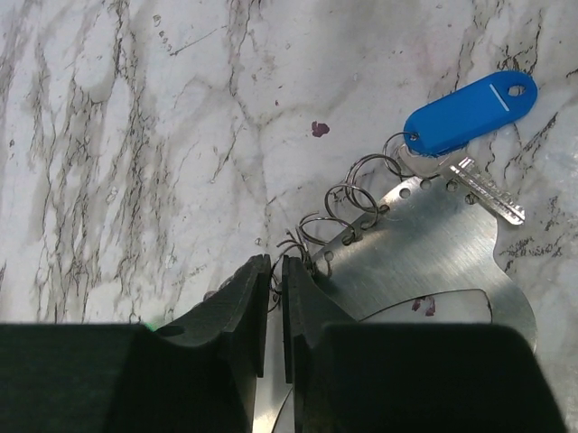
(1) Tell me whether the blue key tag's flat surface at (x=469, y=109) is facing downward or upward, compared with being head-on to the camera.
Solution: Upward
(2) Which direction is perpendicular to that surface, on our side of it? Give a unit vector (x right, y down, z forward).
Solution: x=-0.39, y=-0.30, z=-0.87
